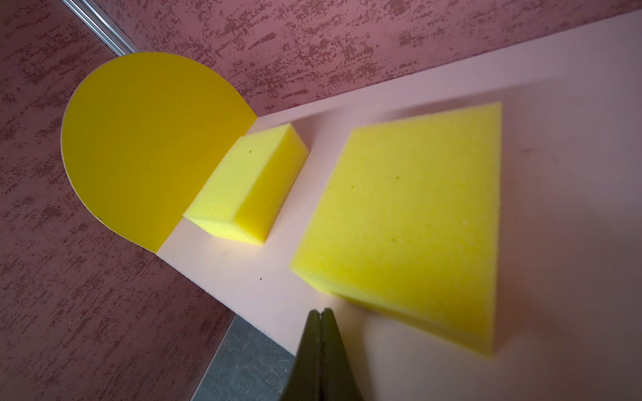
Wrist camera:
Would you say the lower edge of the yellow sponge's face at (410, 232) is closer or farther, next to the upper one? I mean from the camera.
closer
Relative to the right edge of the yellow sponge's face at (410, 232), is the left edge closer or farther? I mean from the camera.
farther
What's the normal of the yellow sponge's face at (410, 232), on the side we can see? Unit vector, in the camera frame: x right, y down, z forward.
(-0.46, -0.56, -0.69)
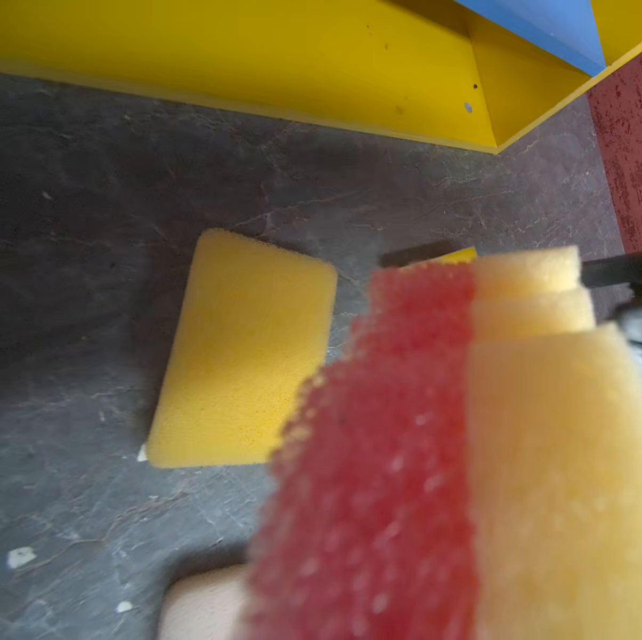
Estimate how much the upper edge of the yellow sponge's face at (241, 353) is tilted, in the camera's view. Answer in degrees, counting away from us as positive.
6
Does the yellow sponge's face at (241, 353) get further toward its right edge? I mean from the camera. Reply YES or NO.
YES
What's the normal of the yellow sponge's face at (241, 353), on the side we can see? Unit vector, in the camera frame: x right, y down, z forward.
(0.34, -0.16, -0.93)
